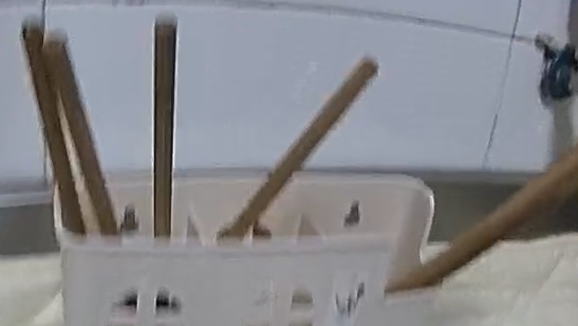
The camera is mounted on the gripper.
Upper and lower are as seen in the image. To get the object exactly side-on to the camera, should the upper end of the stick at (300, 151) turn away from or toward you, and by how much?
Turn it away from me by 15 degrees.

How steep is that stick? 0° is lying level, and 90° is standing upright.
61 degrees.

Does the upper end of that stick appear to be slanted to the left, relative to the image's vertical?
No.

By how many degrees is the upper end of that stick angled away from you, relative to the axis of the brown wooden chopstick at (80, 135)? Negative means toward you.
28

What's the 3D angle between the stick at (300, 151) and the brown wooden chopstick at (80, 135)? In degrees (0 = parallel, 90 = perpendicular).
43 degrees.

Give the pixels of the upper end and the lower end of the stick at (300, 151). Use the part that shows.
(373, 60) and (227, 244)

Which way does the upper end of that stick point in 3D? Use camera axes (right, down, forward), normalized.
[0.60, -0.75, -0.27]

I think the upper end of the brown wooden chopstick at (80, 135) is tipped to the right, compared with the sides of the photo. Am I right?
No.

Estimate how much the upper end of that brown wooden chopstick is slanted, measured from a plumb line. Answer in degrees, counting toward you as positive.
20

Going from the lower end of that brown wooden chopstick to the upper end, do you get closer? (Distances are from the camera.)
Yes.

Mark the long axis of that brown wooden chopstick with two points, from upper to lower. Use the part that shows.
(50, 33) and (112, 237)

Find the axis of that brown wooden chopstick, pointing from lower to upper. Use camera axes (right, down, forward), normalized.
[0.01, -0.73, -0.69]

